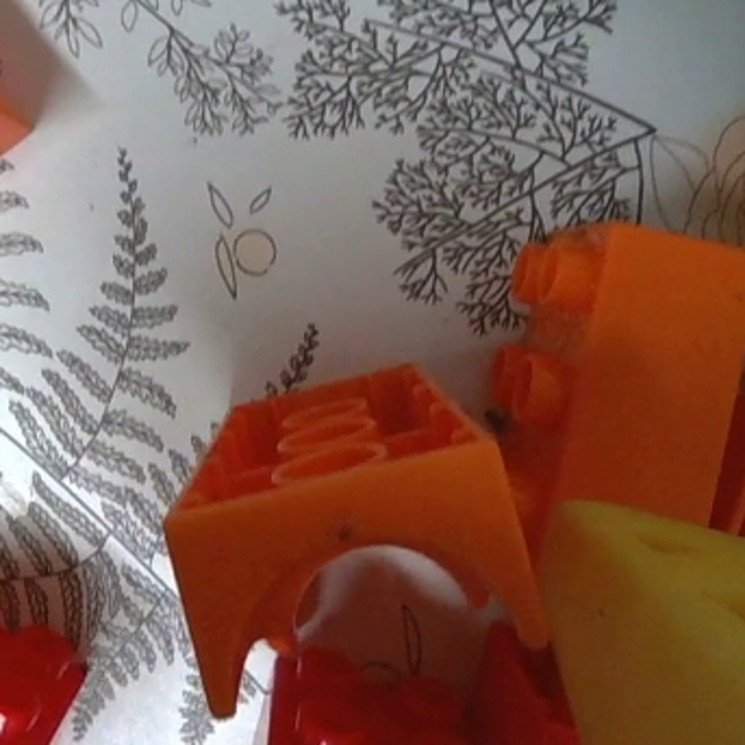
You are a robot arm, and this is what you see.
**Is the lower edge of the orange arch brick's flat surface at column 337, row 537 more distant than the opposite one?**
Yes.

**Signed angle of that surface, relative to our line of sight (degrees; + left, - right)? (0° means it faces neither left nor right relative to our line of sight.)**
0

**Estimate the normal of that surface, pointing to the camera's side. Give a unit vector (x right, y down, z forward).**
x=0.05, y=0.28, z=-0.96

